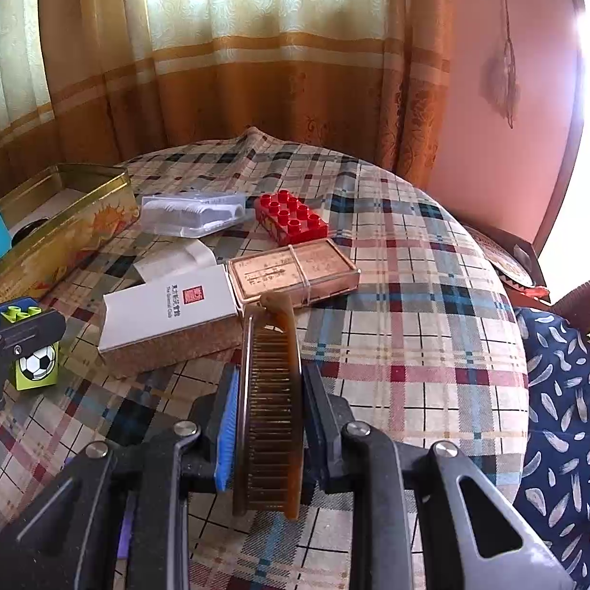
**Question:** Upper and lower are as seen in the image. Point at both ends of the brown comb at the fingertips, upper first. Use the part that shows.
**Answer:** (270, 289) and (268, 519)

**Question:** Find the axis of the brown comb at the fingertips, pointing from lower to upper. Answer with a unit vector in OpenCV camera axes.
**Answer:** (-0.05, -0.70, 0.71)

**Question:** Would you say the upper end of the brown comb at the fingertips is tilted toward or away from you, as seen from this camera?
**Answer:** Away from me.

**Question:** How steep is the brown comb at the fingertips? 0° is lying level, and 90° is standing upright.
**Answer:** 0°.

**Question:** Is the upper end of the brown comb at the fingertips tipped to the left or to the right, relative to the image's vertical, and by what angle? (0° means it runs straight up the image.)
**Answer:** 1° to the right.

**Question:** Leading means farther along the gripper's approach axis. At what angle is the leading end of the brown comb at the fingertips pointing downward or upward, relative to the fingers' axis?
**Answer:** 30° upward.

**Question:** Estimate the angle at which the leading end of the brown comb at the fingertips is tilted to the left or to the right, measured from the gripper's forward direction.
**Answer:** 1° to the right.

